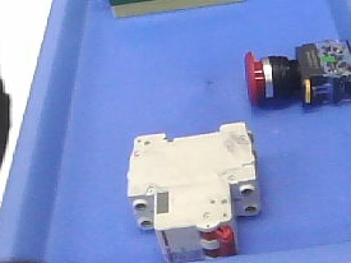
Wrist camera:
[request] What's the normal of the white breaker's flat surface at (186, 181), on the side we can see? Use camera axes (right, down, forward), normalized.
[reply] (-0.18, -0.62, -0.76)
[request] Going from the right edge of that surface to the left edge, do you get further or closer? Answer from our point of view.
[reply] further
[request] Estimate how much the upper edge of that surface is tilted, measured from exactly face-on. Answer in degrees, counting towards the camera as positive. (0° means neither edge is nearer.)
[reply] -35
